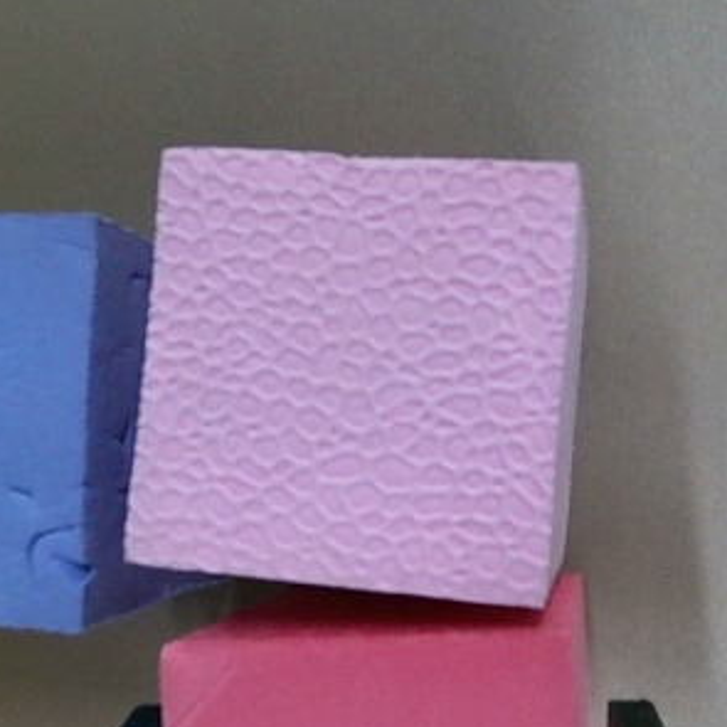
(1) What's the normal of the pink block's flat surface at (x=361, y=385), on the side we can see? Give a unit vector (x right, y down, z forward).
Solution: [-0.23, -0.08, -0.97]
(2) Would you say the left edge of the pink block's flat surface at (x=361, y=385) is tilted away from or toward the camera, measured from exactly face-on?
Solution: Away from the camera
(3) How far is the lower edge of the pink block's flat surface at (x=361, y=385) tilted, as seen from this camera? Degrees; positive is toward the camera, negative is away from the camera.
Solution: 3
